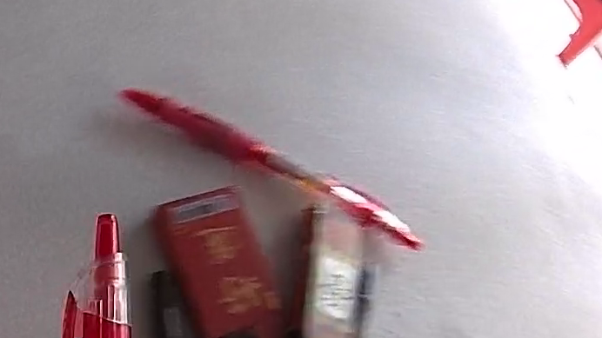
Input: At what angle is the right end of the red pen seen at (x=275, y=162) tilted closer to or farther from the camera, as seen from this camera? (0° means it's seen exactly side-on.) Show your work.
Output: Ends: right (x=422, y=244); left (x=120, y=93)
Axis, left to right (right, down, forward): [0.88, 0.44, 0.17]
Result: 8 degrees farther
